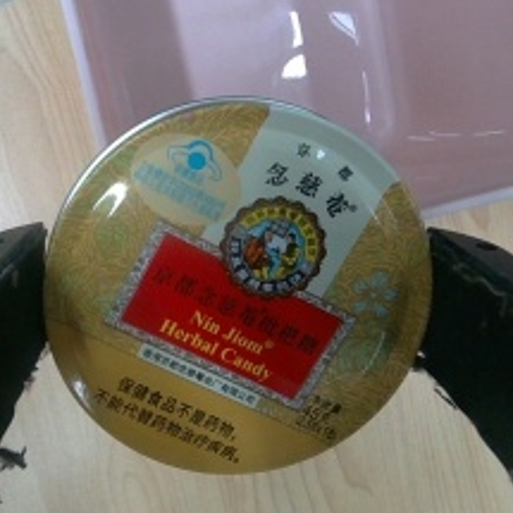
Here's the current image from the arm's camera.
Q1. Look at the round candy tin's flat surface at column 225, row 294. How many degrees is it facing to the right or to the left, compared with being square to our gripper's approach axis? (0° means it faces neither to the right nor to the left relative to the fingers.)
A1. 1° left

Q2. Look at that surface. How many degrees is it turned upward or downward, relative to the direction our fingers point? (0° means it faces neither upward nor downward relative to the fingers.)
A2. 6° up

